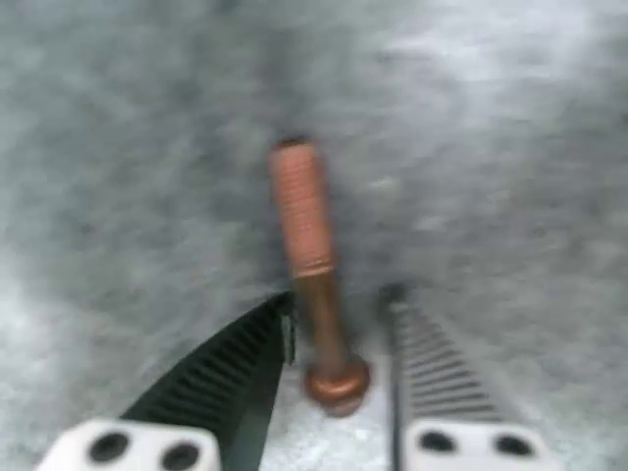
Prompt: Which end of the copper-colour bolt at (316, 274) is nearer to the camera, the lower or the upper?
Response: Upper.

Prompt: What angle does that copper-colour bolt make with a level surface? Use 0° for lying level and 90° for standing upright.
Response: 6 degrees.

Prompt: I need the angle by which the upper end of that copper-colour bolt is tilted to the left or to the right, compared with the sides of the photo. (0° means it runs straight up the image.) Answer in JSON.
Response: {"direction": "left", "degrees": 11}

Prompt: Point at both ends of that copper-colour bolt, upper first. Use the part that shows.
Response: (290, 140) and (344, 415)

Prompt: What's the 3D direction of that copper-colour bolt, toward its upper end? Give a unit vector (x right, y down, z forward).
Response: (-0.17, -0.90, -0.41)

